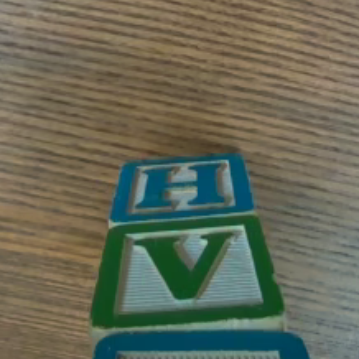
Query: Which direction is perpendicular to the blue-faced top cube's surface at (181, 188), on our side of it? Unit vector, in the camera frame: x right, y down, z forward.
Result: (-0.14, -0.88, -0.46)
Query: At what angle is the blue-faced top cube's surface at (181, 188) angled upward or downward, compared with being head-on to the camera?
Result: up by 61 degrees
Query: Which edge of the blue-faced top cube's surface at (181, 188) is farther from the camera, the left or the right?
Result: left
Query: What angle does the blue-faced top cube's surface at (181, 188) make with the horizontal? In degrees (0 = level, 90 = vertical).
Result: 89 degrees
